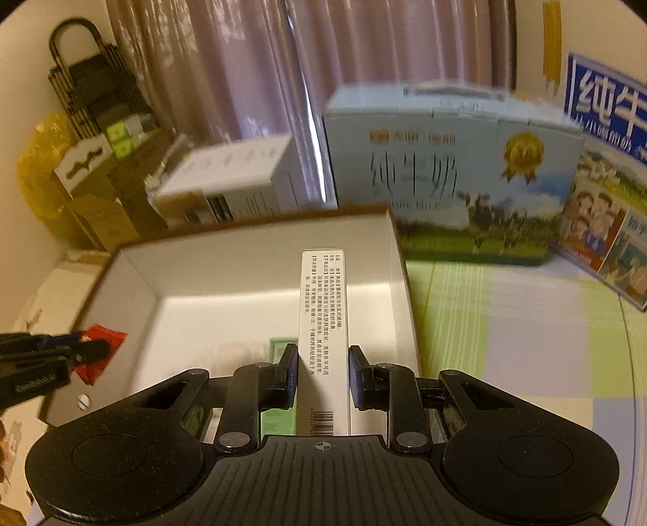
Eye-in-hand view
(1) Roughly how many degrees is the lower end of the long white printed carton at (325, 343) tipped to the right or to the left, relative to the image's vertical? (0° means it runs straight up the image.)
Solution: 1 deg to the right.
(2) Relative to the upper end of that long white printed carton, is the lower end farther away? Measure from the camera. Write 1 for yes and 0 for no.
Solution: 0
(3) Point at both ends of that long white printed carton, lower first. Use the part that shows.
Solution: (327, 436) and (323, 249)
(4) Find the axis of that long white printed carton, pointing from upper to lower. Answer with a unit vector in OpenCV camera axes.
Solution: (0.02, 0.81, -0.59)
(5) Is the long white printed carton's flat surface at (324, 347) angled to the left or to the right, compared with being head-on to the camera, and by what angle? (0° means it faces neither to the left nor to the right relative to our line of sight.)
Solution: 4 deg to the left.
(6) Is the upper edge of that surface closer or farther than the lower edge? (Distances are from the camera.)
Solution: Farther.
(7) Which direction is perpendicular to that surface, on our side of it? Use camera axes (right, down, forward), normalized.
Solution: (-0.08, -0.59, -0.81)
